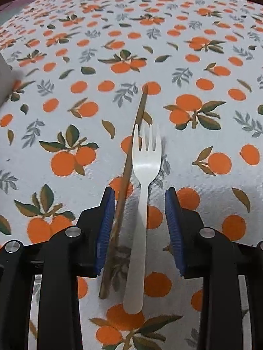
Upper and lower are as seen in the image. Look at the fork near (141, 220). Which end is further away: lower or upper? The upper end
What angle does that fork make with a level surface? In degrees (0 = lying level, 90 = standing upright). 0°
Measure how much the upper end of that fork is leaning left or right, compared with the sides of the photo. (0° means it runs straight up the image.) Right by 6°
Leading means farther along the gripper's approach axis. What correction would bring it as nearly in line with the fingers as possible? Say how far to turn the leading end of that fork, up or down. Turn it down by 45°
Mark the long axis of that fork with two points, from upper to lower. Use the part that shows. (150, 125) and (131, 314)
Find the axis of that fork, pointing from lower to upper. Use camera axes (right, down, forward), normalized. (0.11, -0.92, 0.37)
